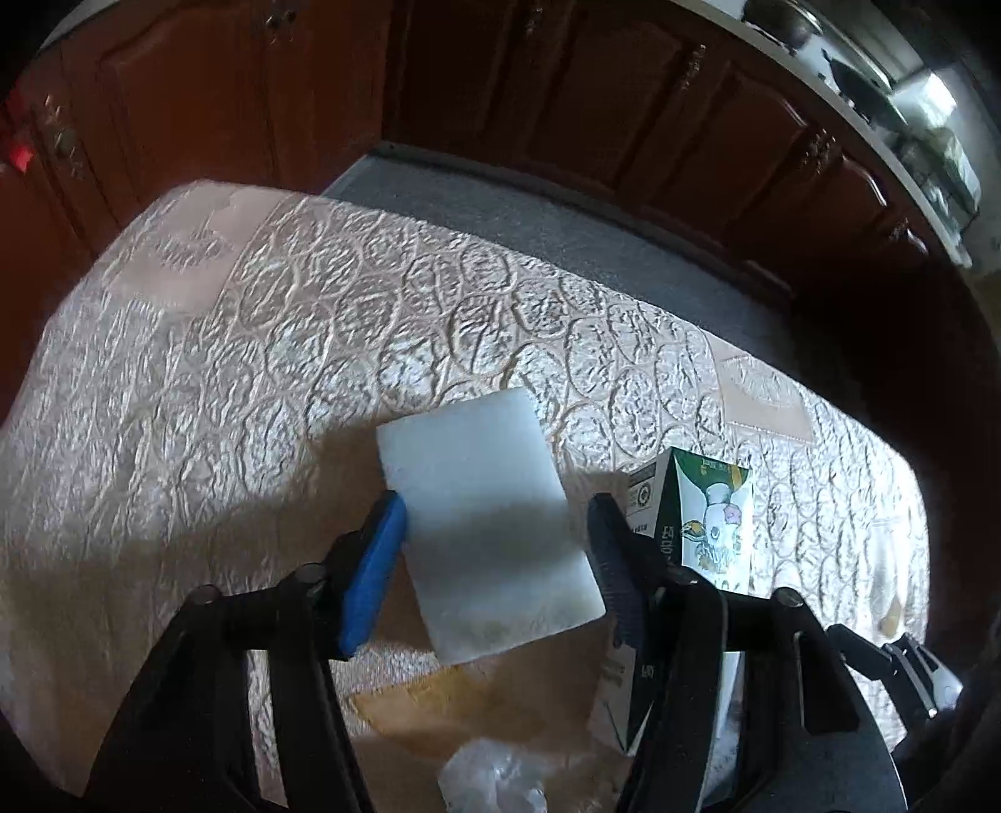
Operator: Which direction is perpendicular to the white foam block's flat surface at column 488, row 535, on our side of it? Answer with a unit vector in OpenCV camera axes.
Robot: [0.10, -0.34, -0.94]
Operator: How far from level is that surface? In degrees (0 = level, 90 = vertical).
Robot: 8°
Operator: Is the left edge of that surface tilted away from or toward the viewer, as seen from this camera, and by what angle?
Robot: Toward by 4°
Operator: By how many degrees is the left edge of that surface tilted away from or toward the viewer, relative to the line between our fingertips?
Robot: Toward by 4°
